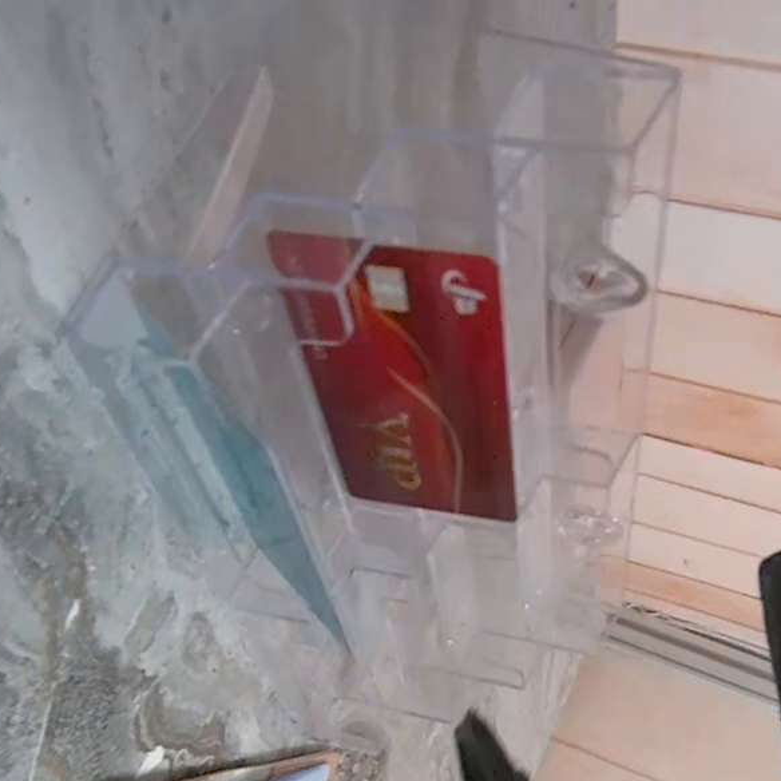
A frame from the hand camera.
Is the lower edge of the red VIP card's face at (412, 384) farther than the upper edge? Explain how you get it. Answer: Normal (right, down, forward): x=-0.30, y=0.73, z=-0.62
Result: Yep
